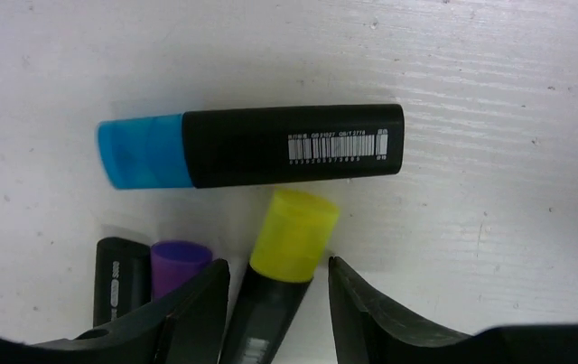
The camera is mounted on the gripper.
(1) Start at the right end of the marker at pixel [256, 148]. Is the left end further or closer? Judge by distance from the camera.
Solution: further
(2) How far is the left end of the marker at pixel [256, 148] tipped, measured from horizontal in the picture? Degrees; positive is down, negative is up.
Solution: 3
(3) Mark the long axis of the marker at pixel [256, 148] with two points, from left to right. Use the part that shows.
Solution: [99, 157] and [404, 139]
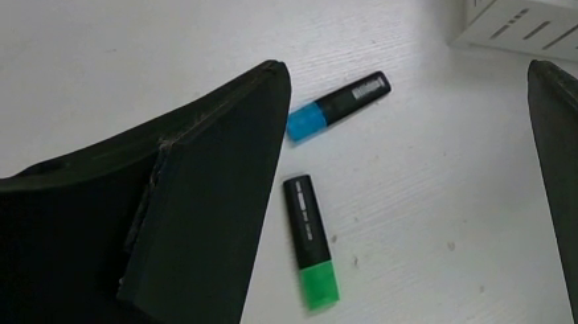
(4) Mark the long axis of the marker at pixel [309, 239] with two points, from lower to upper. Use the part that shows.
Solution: [324, 306] and [296, 177]
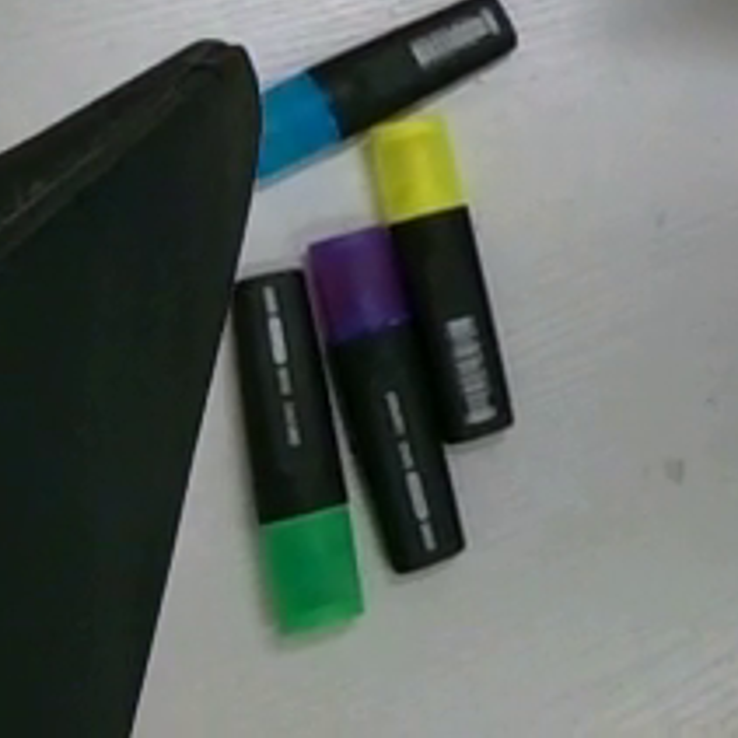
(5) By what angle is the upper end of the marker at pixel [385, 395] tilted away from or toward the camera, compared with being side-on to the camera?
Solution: toward by 4 degrees
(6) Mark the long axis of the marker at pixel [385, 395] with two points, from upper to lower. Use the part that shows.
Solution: [345, 234] and [427, 566]
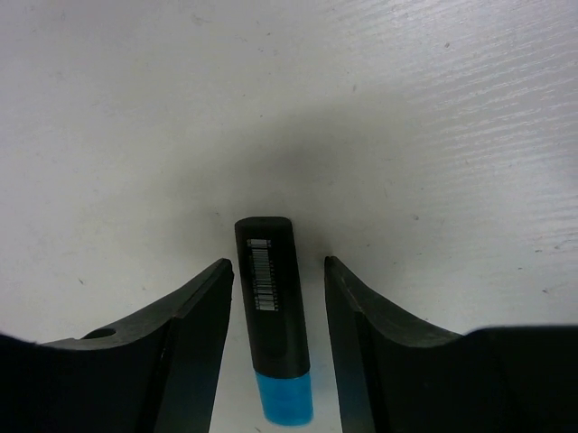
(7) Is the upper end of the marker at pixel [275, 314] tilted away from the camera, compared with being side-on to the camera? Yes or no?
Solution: no
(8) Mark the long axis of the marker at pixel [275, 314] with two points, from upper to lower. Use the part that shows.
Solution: [259, 216] and [292, 426]
